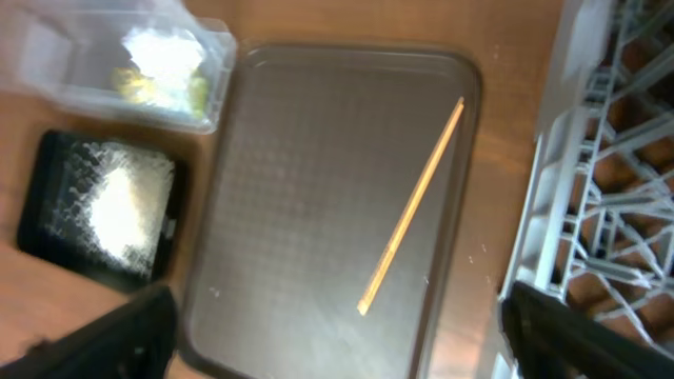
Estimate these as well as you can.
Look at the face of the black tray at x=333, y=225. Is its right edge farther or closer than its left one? closer
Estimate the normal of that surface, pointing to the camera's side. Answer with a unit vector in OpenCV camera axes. (-0.32, -0.11, -0.94)
